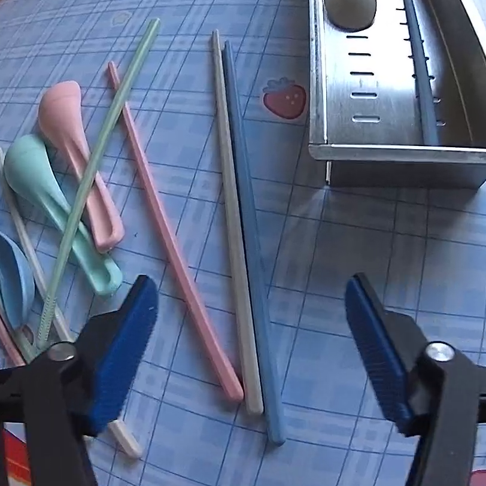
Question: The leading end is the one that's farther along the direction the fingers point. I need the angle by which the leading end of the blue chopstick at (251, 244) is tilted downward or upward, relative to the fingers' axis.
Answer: up by 49 degrees

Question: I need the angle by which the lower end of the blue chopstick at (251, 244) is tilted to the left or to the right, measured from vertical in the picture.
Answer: right by 7 degrees

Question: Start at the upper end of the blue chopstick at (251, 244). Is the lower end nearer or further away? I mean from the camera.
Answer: nearer

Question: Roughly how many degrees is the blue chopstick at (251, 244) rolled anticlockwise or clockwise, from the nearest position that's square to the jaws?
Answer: anticlockwise by 9 degrees

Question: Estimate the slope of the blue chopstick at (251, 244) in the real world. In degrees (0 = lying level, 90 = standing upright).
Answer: 0 degrees

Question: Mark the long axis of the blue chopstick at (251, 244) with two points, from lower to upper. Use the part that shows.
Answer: (277, 444) and (226, 42)

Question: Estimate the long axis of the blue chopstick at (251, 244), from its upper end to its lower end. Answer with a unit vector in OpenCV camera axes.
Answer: x=0.11, y=0.95, z=-0.29

